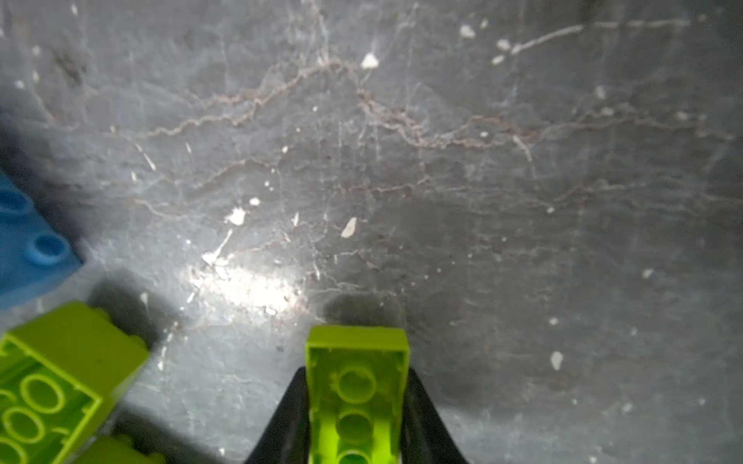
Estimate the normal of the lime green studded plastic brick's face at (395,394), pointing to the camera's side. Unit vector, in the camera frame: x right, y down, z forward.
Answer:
x=0.03, y=0.13, z=-0.99
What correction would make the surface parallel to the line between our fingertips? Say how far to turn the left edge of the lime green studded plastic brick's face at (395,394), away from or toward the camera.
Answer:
turn it toward the camera by 2°
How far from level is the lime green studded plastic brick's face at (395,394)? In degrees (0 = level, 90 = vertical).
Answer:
7°
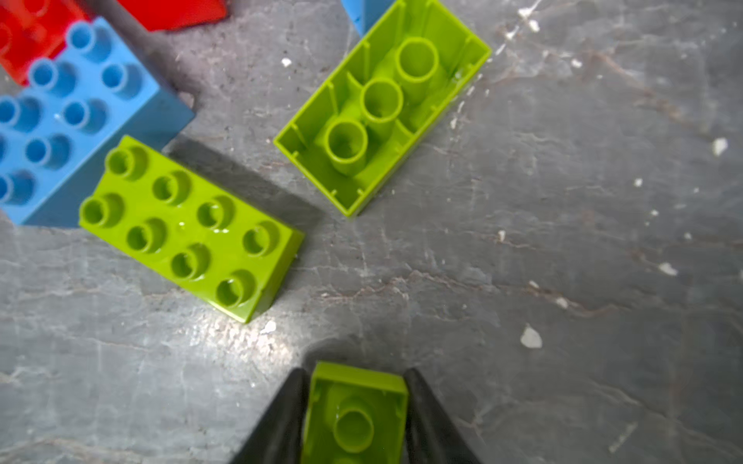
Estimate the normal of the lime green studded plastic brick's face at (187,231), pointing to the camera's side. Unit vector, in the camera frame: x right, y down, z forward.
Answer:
x=0.04, y=-0.07, z=-1.00
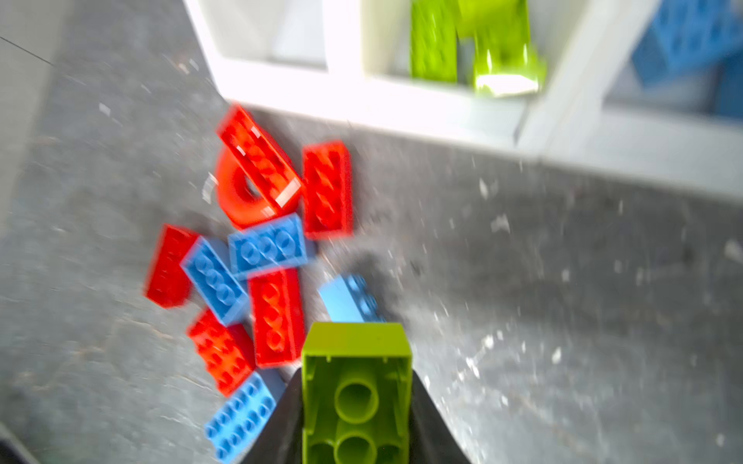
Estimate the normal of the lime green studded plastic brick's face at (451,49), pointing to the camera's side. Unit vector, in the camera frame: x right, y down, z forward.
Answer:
x=-0.26, y=-0.02, z=-0.96
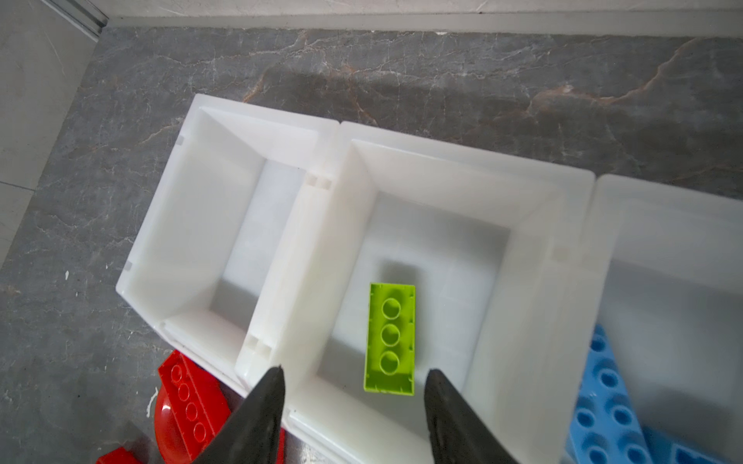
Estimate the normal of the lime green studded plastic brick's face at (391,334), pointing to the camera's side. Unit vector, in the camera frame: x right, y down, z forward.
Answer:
x=-0.13, y=-0.32, z=-0.94
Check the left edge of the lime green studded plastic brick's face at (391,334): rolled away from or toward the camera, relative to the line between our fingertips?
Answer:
away
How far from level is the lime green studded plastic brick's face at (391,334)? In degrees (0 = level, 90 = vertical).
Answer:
9°
